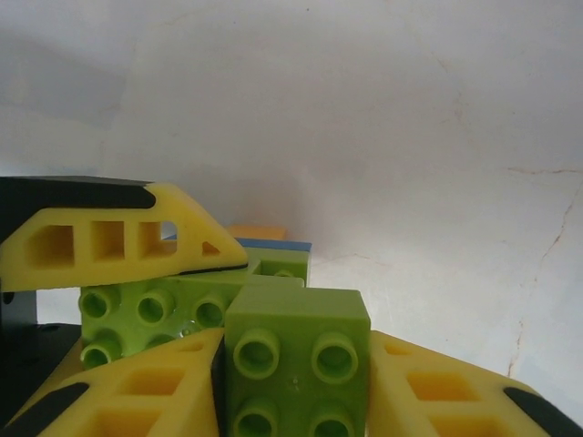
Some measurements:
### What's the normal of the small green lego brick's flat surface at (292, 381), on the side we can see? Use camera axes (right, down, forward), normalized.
x=-0.02, y=0.13, z=-0.99

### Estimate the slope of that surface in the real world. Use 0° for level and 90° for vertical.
6°

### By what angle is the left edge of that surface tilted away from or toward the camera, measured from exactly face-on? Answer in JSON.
{"direction": "away", "degrees": 1}

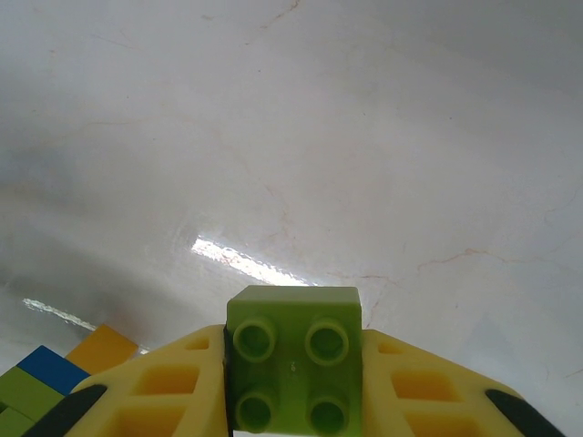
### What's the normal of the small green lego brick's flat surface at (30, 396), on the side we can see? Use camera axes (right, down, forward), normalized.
x=0.50, y=-0.75, z=-0.44

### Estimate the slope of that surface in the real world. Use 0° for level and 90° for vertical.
83°

